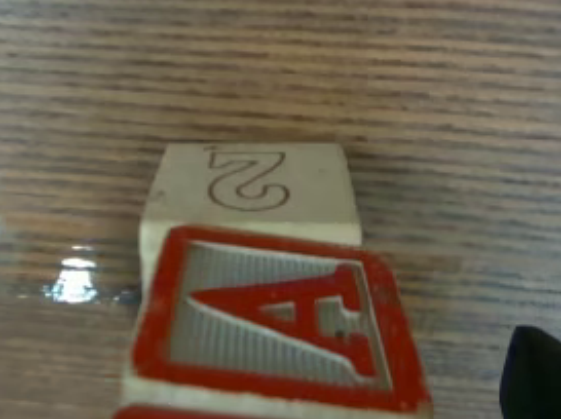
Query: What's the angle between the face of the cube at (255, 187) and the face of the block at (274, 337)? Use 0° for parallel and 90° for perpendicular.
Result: 3°
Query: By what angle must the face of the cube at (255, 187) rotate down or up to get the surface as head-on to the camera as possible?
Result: turn it down by 63°
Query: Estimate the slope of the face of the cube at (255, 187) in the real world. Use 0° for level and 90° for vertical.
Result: 89°
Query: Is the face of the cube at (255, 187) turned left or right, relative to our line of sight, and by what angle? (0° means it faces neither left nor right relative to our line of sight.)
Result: 0°
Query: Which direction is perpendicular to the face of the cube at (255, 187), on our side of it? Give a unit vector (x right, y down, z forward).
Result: [0.02, -0.87, -0.49]
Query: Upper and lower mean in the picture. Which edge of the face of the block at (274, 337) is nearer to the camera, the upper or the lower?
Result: lower
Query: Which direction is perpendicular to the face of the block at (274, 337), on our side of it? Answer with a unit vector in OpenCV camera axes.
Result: [0.07, -0.87, -0.49]
